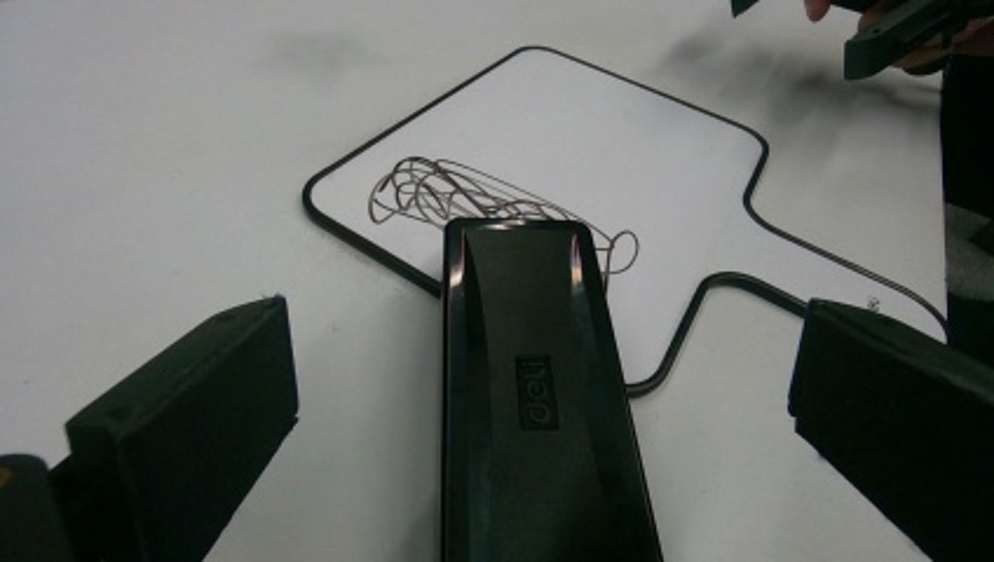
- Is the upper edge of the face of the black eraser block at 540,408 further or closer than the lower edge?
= further
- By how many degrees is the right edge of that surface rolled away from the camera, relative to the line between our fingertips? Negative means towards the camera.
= 7
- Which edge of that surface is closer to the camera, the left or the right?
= left
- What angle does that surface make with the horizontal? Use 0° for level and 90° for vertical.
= 2 degrees
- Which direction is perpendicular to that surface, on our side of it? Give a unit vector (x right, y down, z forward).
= (0.12, -0.62, -0.77)
